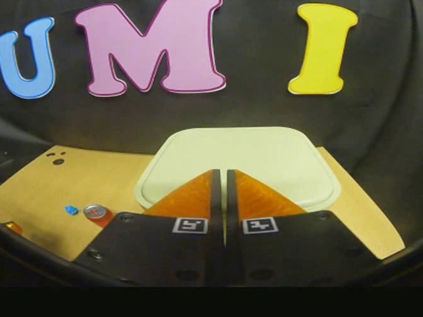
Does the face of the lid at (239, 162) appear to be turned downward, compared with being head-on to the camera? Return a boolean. false
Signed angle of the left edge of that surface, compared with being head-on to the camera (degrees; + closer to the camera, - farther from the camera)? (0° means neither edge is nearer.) 0
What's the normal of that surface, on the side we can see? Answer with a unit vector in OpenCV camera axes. (-0.07, -0.81, -0.58)
